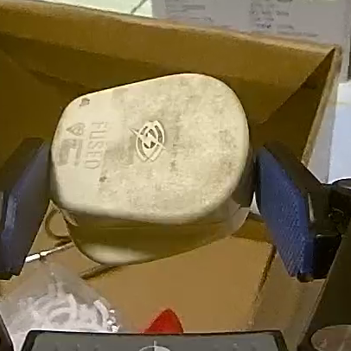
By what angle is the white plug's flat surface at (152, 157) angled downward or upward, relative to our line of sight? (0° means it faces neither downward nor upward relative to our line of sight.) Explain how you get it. Normal (right, down, forward): (-0.11, -0.55, -0.83)
Result: 35 degrees upward
